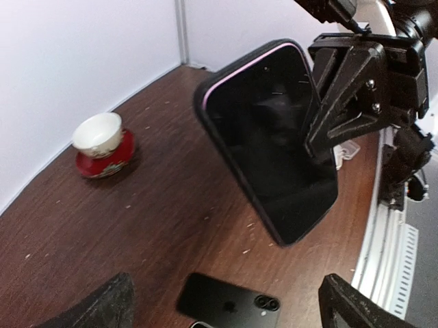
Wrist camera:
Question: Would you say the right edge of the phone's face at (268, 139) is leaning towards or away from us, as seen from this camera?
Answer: Away from us

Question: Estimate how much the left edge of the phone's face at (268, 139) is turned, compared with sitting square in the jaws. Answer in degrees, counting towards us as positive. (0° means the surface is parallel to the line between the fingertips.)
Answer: 25

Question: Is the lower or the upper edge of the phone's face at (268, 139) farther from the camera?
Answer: The lower edge

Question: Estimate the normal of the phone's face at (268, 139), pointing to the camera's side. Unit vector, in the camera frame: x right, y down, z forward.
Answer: [0.39, 0.35, -0.85]

